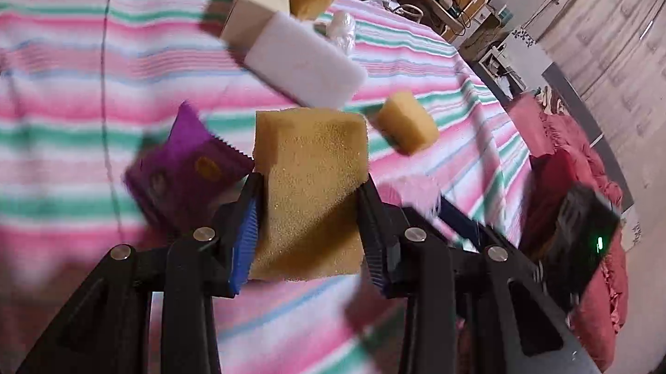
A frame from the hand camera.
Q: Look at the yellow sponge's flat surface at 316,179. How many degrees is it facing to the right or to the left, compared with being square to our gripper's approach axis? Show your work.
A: Normal (right, down, forward): x=0.26, y=0.03, z=-0.96
Fingers: x=-0.09, y=-0.53, z=0.84
Result: to the right by 11 deg
